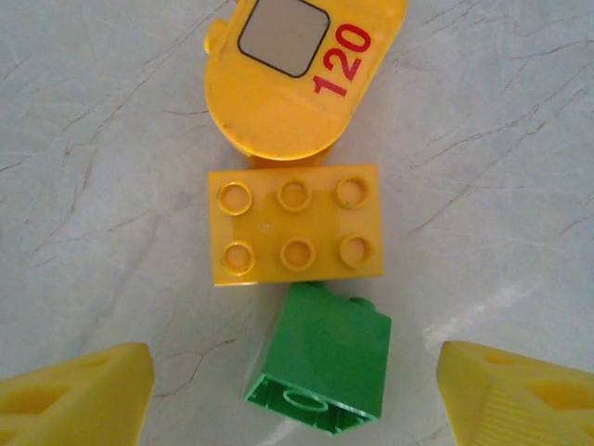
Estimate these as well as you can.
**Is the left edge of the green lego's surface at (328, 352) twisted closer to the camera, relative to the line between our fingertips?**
Yes

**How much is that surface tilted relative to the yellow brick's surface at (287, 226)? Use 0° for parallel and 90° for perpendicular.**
29°

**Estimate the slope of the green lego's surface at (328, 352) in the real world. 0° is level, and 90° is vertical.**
30°

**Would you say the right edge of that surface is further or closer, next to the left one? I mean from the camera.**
Further

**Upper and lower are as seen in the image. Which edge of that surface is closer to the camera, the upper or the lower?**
Lower

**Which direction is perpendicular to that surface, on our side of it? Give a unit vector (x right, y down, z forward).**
(0.21, -0.47, -0.85)

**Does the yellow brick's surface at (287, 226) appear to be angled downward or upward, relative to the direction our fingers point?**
Up

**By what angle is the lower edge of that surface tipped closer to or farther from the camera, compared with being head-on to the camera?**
Closer by 1°

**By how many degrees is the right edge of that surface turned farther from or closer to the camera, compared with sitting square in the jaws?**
Farther by 2°

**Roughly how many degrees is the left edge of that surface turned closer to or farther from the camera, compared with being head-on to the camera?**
Closer by 1°

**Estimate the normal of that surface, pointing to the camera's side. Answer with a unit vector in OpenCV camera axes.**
(0.05, -0.03, -1.00)

